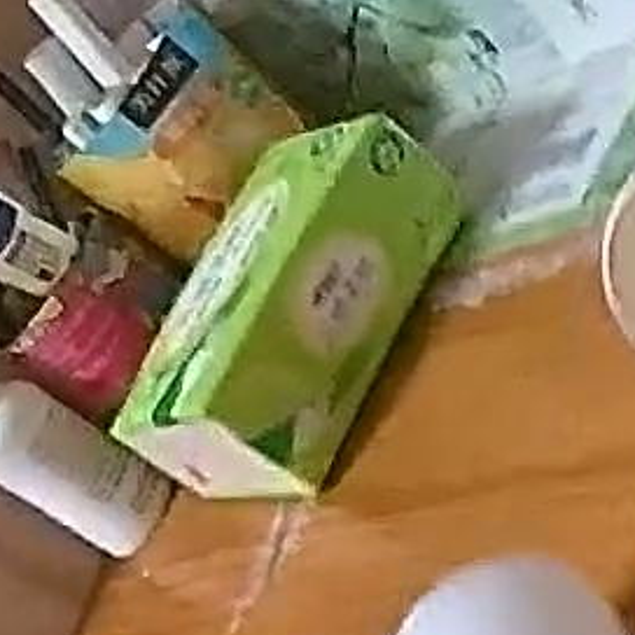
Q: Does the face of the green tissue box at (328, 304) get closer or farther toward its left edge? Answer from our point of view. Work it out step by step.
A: Normal (right, down, forward): (0.51, -0.09, -0.86)
Result: Closer.
